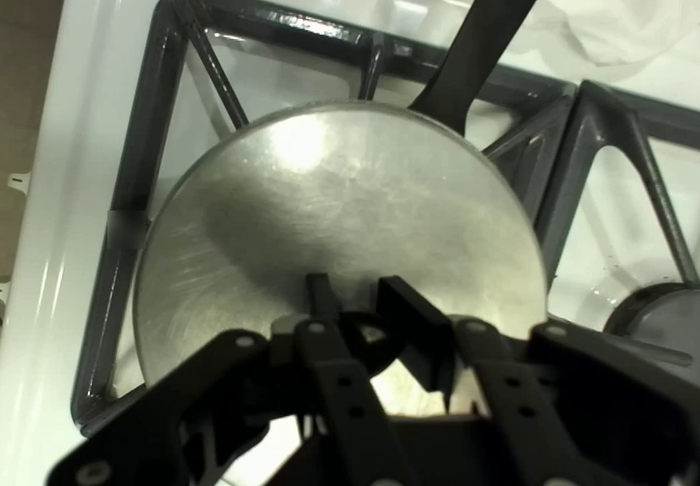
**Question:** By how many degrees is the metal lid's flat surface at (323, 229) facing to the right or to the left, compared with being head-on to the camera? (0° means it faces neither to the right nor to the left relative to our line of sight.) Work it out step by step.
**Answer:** Normal (right, down, forward): x=0.20, y=0.08, z=-0.98
Result: 8° to the right

